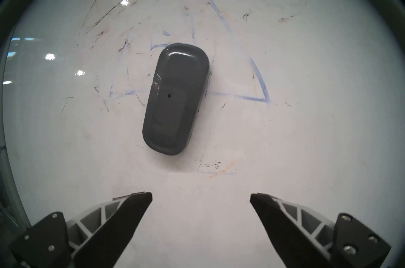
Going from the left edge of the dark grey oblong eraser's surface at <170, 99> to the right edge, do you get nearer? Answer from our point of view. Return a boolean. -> true
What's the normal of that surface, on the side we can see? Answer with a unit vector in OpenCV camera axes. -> x=-0.17, y=0.15, z=-0.98
